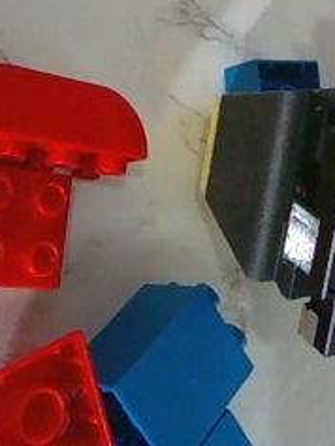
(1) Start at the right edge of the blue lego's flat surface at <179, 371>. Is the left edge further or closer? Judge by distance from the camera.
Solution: Closer
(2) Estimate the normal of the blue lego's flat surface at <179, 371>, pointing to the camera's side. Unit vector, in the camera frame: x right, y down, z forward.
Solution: (0.54, -0.07, -0.84)
